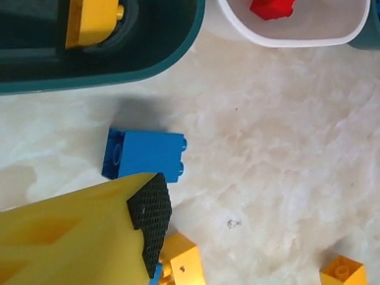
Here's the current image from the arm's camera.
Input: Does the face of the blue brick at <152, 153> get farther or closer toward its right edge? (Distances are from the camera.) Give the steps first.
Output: Normal (right, down, forward): (0.45, 0.12, -0.89)
Result: Farther.
